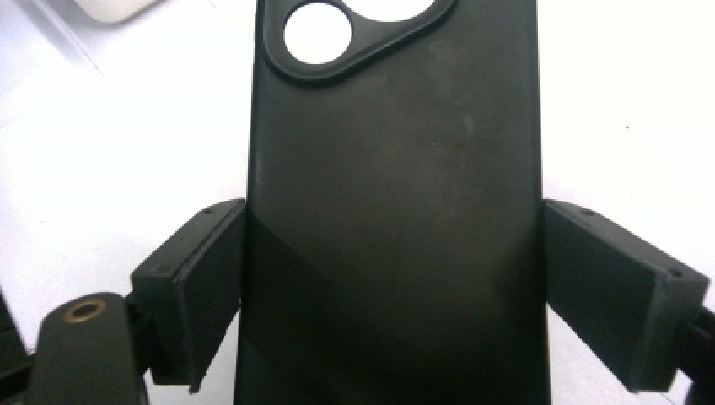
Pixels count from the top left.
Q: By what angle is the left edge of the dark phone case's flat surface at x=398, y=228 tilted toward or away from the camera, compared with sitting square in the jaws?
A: 1 degree away
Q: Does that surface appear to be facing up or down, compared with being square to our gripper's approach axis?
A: up
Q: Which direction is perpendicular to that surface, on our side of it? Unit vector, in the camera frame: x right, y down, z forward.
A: (-0.01, -0.06, -1.00)
